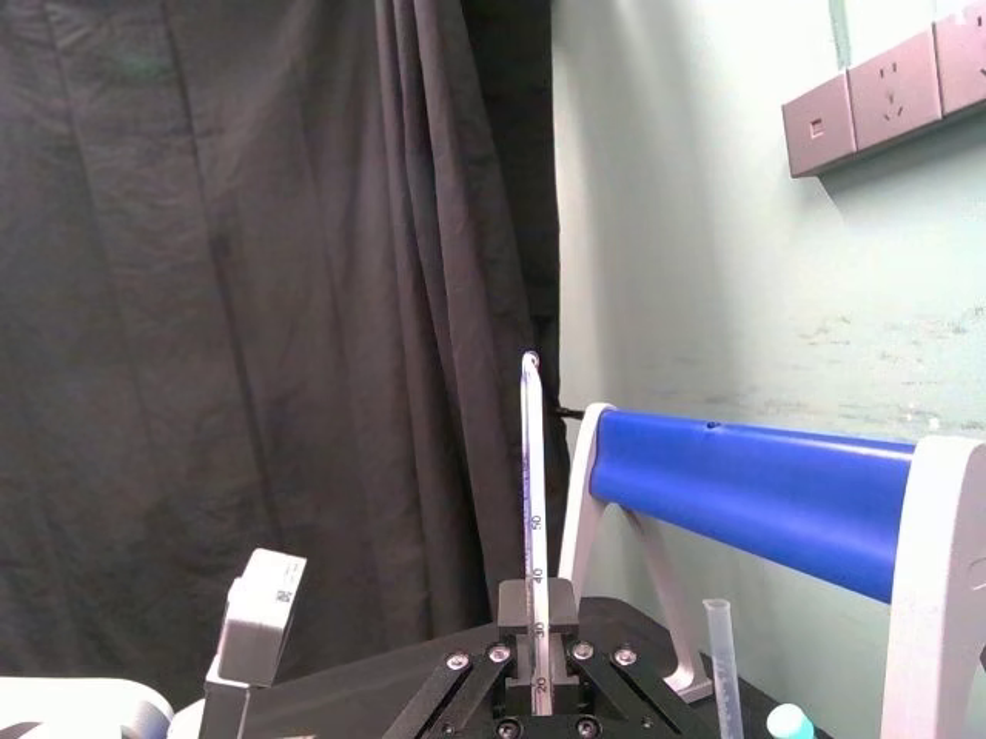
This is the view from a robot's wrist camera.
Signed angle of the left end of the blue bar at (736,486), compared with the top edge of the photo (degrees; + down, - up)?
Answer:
-15
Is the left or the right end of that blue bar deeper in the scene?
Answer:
left
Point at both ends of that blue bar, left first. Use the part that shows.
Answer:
(593,447) and (906,532)
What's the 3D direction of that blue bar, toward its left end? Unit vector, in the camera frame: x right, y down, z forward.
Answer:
(-0.35, -0.02, 0.94)
